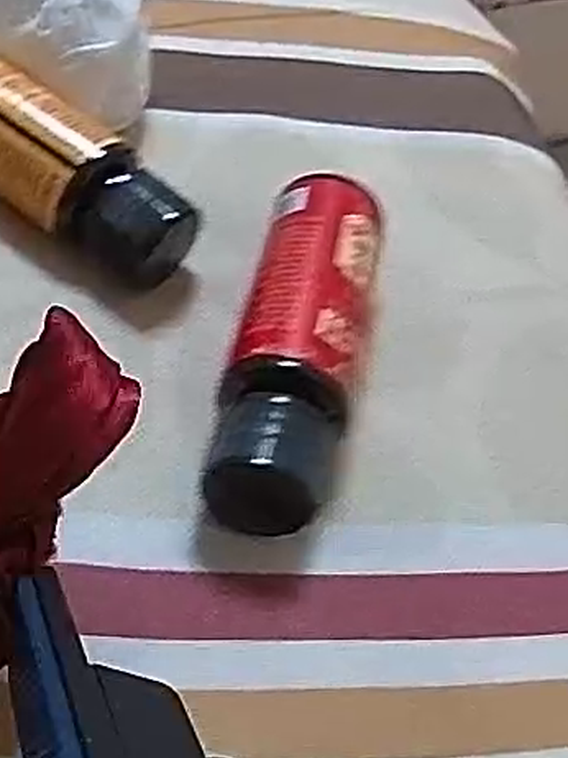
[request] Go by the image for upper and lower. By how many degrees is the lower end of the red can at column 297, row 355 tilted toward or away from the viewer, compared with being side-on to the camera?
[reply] Toward by 38 degrees.
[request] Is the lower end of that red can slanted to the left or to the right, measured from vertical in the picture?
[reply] Left.
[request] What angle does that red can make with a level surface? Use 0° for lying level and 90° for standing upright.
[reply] 7 degrees.
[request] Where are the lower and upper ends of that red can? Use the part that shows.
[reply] column 248, row 534 and column 338, row 174
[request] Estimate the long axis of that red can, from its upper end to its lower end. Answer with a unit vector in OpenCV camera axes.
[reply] [-0.21, 0.79, -0.58]
